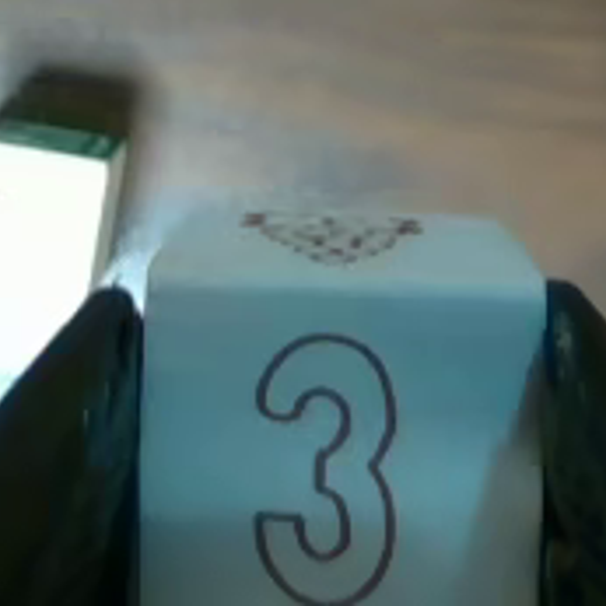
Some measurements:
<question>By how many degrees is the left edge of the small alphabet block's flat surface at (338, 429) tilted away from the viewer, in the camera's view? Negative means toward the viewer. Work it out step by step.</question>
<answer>Normal (right, down, forward): x=0.05, y=0.20, z=-0.98
Result: -5</answer>
